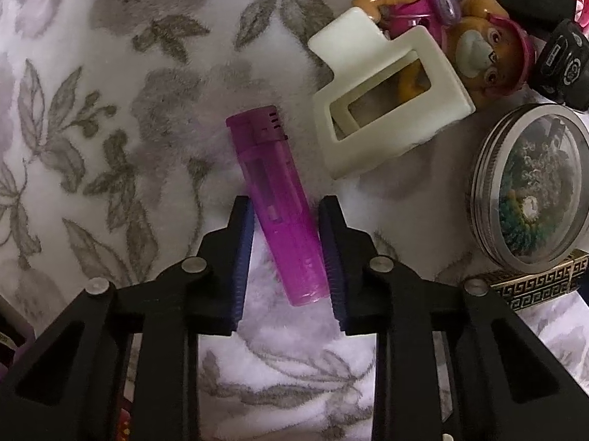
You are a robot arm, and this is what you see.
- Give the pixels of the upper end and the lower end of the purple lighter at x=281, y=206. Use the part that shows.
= x=250, y=109 and x=313, y=302
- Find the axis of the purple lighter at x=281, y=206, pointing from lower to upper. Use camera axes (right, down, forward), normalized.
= x=-0.30, y=-0.94, z=-0.18
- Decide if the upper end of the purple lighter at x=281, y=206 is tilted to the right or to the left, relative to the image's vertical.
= to the left
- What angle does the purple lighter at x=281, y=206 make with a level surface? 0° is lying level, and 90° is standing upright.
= 1 deg
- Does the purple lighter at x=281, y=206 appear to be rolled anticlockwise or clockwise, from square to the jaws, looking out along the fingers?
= anticlockwise
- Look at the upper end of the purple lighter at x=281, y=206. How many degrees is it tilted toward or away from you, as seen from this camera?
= toward me by 8 deg
